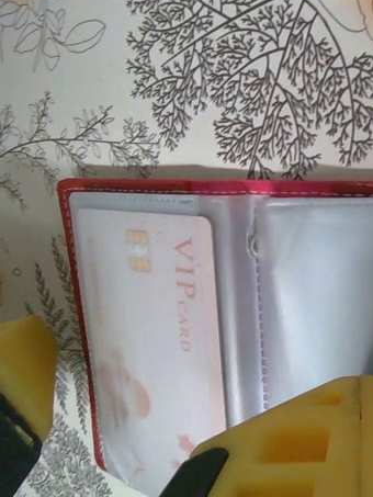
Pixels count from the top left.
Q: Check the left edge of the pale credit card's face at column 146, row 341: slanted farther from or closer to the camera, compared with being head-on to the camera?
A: farther
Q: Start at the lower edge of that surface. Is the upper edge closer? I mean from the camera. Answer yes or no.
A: yes
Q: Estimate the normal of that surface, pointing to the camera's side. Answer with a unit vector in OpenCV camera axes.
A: [-0.74, 0.19, -0.65]
